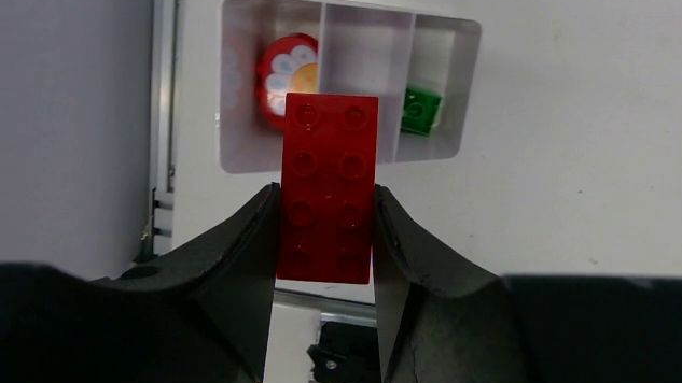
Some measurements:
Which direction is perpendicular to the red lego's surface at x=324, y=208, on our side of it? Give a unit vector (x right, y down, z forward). x=-0.01, y=0.09, z=-1.00
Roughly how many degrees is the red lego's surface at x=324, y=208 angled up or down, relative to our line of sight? down by 7°
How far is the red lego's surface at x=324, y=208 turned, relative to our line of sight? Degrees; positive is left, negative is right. 3
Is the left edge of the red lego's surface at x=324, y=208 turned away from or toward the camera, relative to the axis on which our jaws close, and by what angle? 0°
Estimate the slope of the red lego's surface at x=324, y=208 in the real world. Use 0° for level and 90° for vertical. 19°
